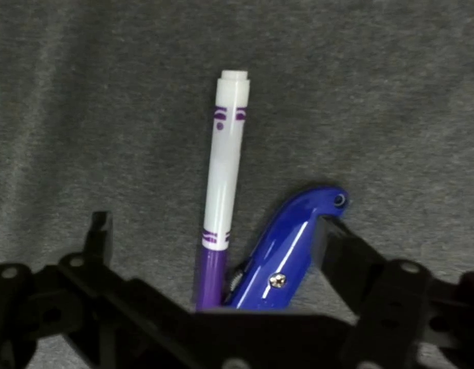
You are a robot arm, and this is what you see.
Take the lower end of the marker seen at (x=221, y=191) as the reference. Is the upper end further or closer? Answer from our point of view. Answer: closer
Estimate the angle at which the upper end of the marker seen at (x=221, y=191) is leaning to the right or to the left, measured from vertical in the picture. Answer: 7 degrees right
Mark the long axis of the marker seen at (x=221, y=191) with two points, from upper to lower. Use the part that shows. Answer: (x=236, y=70) and (x=205, y=311)
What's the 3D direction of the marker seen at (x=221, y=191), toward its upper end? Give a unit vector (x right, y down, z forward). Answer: (0.13, -0.95, -0.27)
